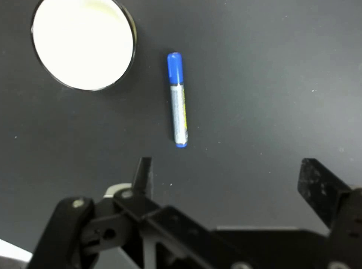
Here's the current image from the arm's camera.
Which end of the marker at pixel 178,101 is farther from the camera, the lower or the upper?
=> The lower end
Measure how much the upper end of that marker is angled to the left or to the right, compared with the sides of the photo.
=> To the left by 5 degrees
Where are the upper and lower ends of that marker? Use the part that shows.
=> 174,52 and 181,147
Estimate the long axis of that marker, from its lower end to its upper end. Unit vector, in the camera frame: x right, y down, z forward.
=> x=-0.07, y=-0.90, z=-0.42
